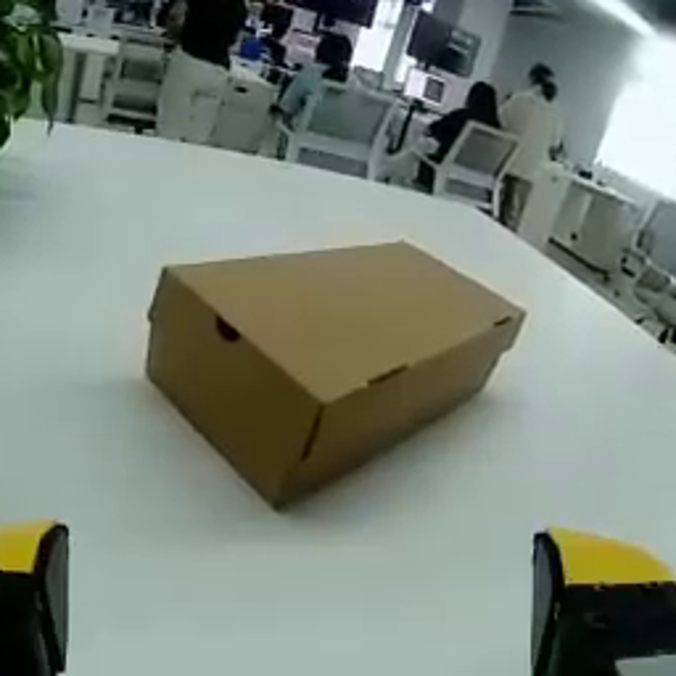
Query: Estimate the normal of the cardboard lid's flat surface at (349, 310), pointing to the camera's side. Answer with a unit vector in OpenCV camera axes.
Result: x=0.31, y=-0.83, z=-0.46
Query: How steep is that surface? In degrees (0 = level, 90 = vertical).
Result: 0 degrees
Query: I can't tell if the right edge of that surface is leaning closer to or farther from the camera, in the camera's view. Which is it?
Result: farther
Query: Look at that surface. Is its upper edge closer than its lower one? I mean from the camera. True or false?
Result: false
